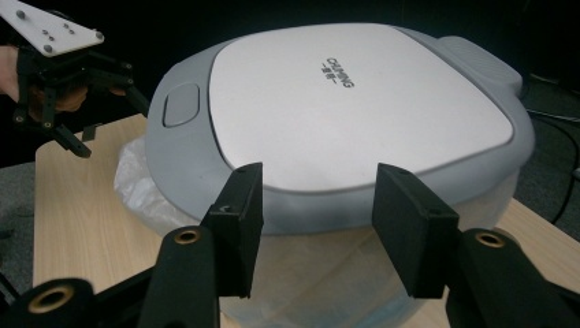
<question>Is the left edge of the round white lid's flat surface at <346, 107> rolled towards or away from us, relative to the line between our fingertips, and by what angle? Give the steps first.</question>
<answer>Normal (right, down, forward): (-0.04, -0.68, -0.73)
Line between the fingertips: (1.00, 0.01, 0.01)
Result: 3° away</answer>
